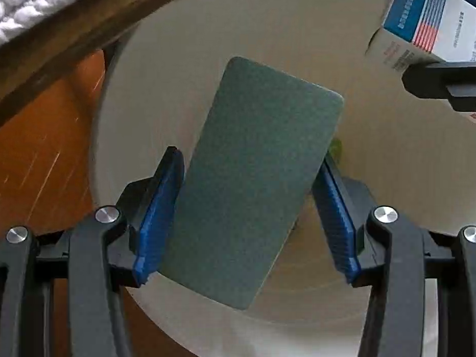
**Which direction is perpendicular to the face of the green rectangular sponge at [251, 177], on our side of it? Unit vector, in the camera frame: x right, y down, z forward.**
(-0.11, 0.19, -0.98)

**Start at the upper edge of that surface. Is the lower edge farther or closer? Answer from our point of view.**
farther

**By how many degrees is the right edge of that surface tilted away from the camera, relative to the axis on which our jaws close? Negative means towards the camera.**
-6

